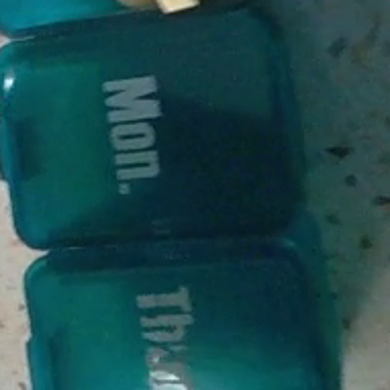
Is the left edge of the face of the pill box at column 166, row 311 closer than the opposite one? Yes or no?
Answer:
no
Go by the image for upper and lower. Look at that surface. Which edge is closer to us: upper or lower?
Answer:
the upper edge
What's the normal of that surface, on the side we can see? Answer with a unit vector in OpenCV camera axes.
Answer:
x=-0.20, y=0.32, z=-0.93
